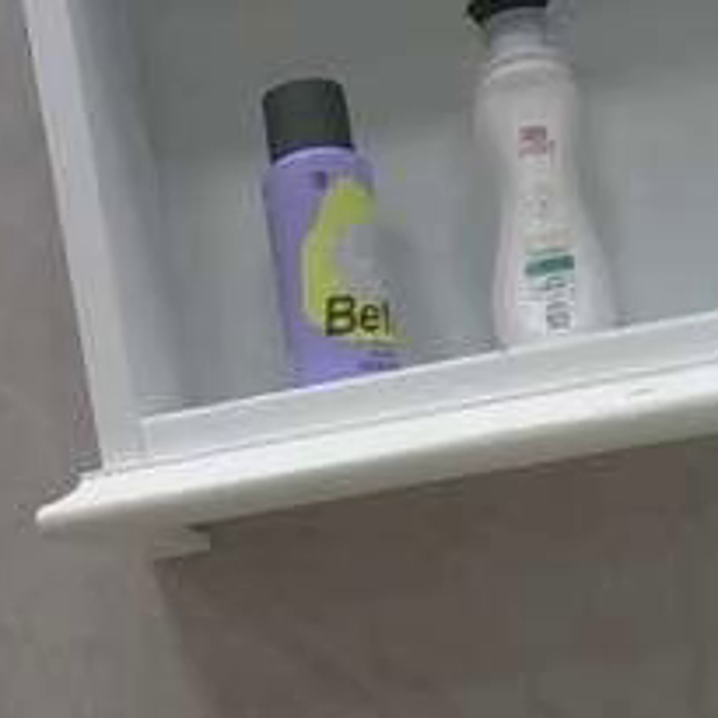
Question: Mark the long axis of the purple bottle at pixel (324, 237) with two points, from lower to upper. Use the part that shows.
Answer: (344, 380) and (302, 82)

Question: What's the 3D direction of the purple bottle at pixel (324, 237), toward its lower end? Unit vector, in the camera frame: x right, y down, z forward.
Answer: [0.14, 0.95, -0.29]

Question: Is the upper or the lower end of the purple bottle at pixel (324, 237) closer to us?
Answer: The lower end.

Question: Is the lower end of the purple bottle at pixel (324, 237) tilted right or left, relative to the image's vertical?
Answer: Right.

